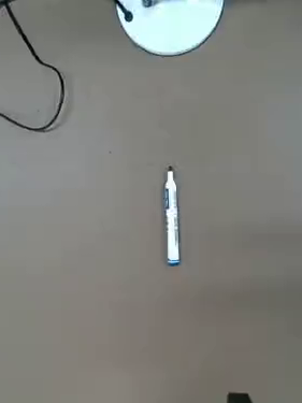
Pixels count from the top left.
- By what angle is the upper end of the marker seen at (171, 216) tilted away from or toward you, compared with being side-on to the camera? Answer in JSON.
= {"direction": "none", "degrees": 0}
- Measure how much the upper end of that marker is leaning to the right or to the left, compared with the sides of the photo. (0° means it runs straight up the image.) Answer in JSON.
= {"direction": "left", "degrees": 3}
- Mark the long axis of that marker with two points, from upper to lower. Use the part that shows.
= (169, 167) and (173, 265)
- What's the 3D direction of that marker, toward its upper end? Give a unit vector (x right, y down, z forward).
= x=-0.05, y=-1.00, z=0.03
